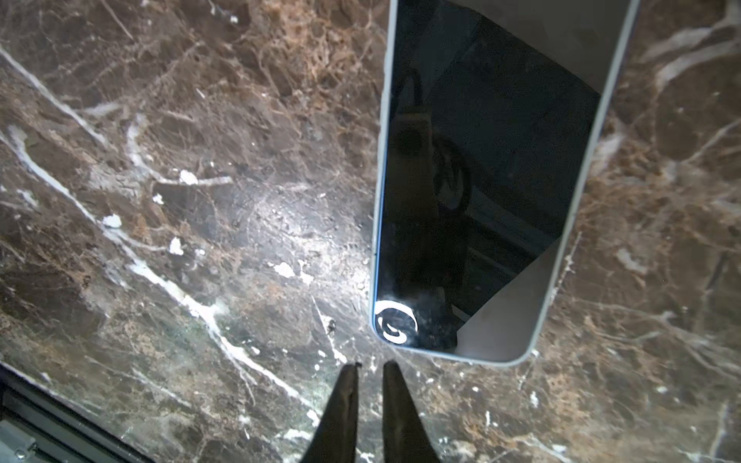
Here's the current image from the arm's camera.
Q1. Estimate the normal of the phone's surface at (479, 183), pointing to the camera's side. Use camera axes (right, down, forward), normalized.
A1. [-0.12, 0.33, -0.94]

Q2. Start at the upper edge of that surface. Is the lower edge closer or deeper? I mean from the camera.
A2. Deeper.

